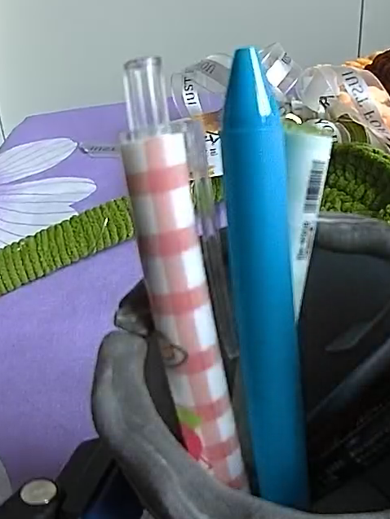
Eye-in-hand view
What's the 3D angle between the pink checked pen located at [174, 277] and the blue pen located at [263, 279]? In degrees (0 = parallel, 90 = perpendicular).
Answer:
5°
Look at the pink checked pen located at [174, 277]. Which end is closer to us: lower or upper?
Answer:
Upper
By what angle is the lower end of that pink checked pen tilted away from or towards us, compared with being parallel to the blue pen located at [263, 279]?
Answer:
3° towards
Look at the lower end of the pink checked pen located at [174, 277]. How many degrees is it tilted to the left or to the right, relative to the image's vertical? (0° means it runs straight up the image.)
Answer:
11° right
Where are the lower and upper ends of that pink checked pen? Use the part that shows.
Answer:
[227, 491] and [142, 58]
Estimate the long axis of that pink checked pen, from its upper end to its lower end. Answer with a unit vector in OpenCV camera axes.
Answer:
(0.18, 0.97, 0.19)
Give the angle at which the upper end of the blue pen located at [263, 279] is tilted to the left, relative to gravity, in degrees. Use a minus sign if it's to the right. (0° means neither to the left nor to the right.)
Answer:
3
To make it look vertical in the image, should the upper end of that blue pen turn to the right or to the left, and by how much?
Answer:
Turn it 4° right
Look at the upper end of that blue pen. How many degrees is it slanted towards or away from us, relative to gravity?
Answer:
23° away
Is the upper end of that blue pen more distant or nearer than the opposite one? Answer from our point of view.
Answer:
Nearer
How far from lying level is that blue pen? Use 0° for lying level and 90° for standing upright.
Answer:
67°
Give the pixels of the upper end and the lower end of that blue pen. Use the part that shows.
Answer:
[252, 47] and [283, 509]
